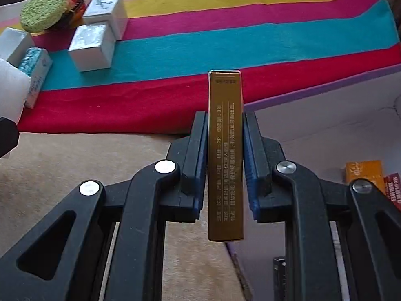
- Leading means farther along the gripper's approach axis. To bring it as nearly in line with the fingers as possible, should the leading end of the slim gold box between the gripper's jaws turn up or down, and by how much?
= turn it 48 deg down
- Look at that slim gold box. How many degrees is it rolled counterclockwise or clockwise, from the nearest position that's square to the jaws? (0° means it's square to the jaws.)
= 2 deg counterclockwise
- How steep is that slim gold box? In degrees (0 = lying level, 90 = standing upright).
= 17 deg
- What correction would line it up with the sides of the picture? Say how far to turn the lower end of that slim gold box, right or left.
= turn it 2 deg left
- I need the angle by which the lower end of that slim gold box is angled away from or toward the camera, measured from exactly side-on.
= 4 deg toward
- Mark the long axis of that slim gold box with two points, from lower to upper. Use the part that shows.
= 227,242 and 222,70
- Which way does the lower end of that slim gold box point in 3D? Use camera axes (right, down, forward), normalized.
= x=0.00, y=1.00, z=-0.08
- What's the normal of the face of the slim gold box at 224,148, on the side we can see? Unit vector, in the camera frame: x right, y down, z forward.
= x=0.00, y=-0.09, z=-1.00
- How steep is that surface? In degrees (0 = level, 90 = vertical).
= 17 deg
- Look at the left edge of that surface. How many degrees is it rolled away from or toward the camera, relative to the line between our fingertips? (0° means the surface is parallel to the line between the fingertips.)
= 4 deg toward
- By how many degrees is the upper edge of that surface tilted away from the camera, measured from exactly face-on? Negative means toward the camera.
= 6
